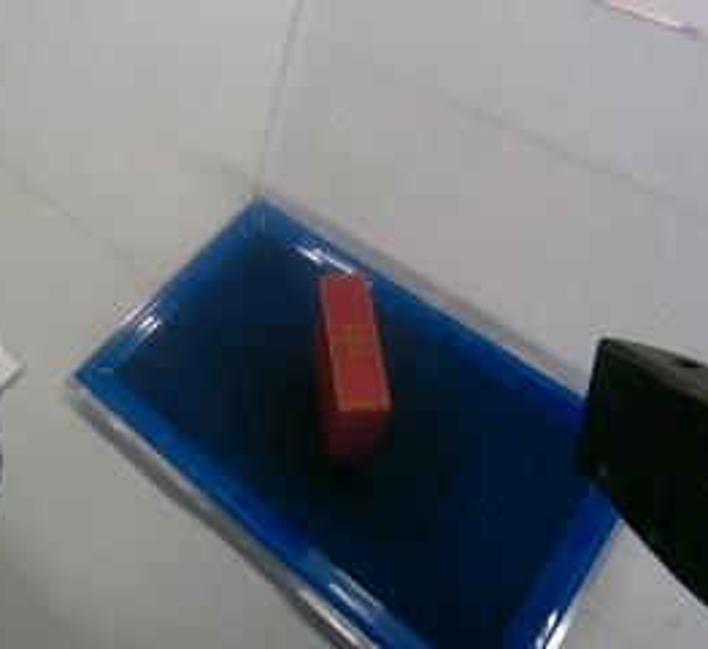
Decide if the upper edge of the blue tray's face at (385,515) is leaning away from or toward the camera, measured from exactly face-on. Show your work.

Normal (right, down, forward): x=0.10, y=-0.48, z=-0.87
Result: Away.

